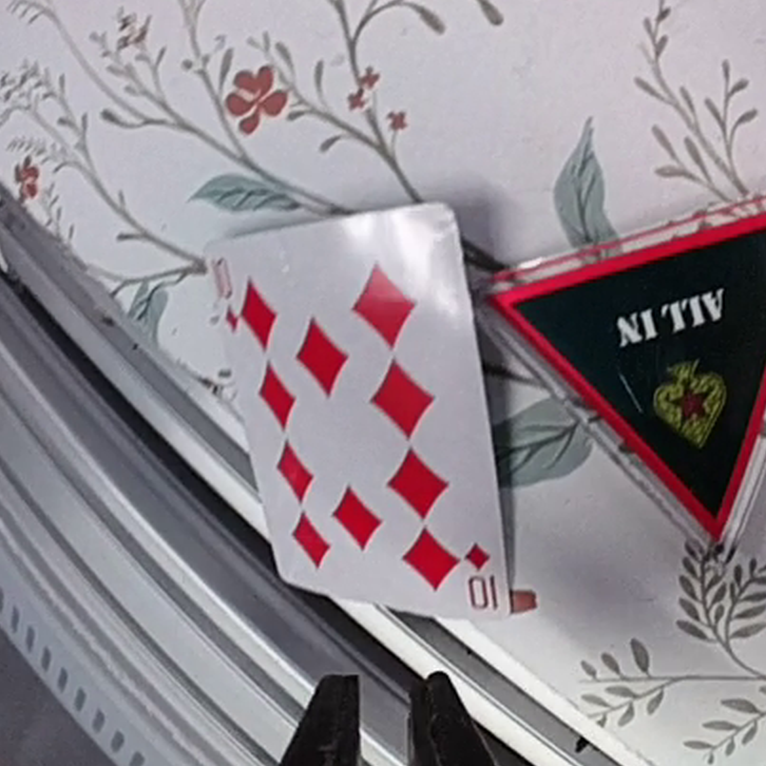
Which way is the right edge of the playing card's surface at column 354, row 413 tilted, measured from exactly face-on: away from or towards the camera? towards
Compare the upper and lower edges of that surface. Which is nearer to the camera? upper
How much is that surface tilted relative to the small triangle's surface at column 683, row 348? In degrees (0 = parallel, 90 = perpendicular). 8 degrees
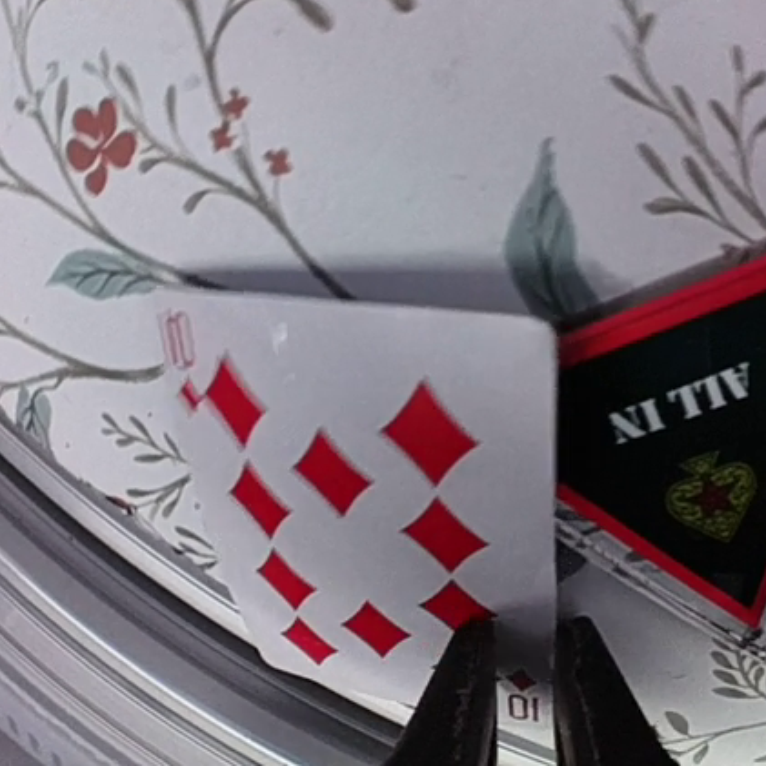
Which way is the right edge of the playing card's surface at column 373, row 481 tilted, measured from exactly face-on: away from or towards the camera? towards
